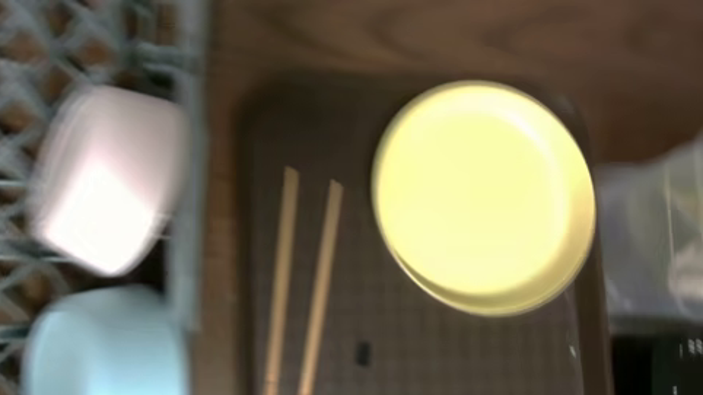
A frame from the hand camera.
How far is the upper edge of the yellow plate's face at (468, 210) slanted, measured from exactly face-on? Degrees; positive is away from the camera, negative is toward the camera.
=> 13
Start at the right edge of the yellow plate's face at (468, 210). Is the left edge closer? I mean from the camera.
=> Yes.
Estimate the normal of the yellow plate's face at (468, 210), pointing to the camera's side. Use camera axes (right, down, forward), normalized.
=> x=0.31, y=-0.22, z=-0.92
